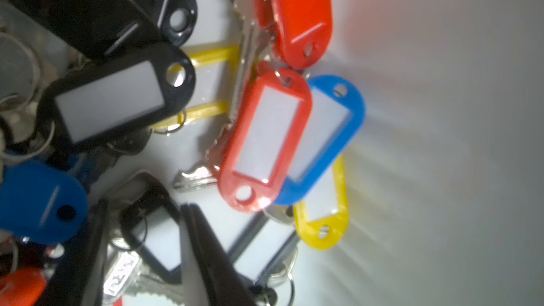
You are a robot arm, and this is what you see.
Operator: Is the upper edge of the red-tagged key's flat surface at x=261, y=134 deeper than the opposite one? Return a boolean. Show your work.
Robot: Normal (right, down, forward): x=0.40, y=0.44, z=-0.80
Result: False
